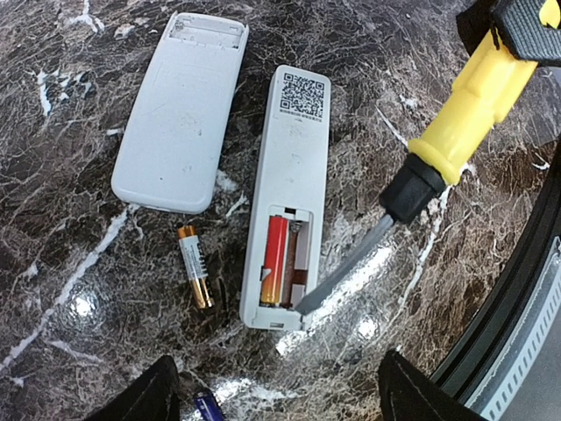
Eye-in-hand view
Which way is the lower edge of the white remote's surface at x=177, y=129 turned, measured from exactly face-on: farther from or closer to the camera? Closer to the camera.
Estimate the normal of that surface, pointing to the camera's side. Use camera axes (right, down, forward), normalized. x=0.28, y=-0.18, z=-0.94
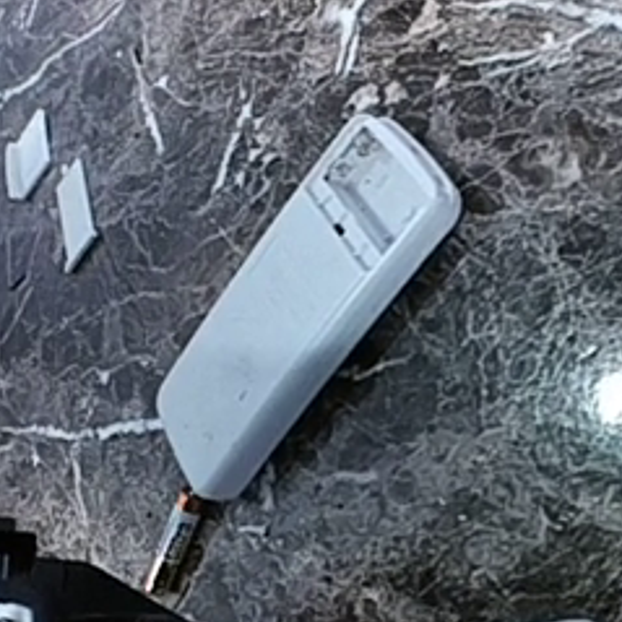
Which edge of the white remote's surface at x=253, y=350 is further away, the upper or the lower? The upper edge.
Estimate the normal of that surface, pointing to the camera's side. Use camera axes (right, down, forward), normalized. x=-0.70, y=-0.21, z=-0.68
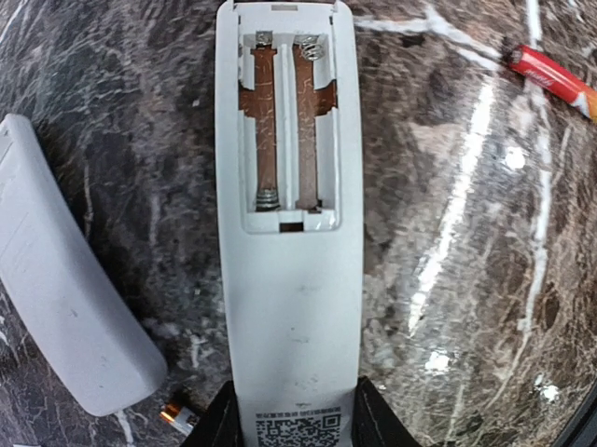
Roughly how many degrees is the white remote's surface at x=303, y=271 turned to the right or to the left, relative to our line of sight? To the right by 8°.
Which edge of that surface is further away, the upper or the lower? The lower edge.
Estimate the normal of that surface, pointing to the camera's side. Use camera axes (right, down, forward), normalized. x=0.11, y=0.09, z=-0.99
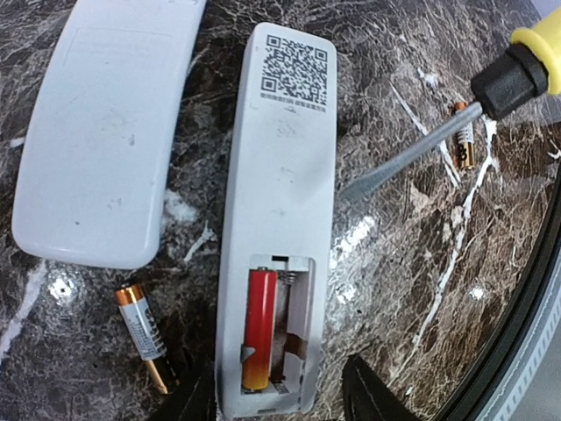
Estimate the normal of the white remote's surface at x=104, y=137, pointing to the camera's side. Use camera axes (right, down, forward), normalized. x=0.35, y=-0.07, z=-0.93
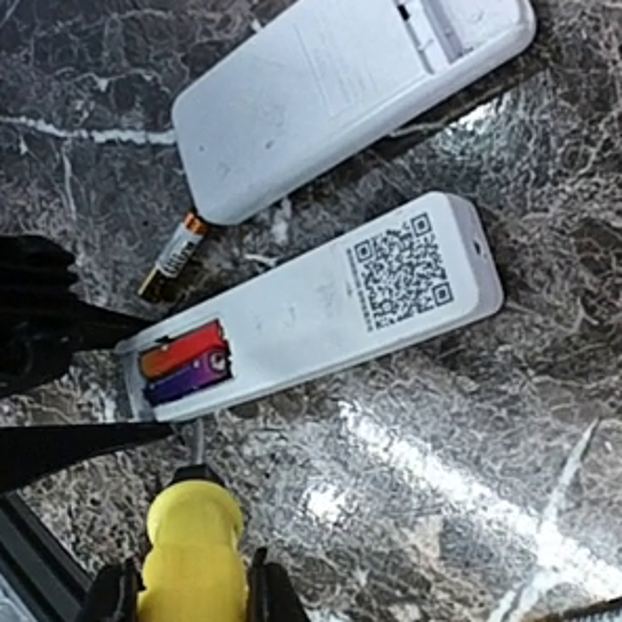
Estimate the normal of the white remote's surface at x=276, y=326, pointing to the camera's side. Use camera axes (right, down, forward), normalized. x=-0.59, y=0.02, z=-0.81
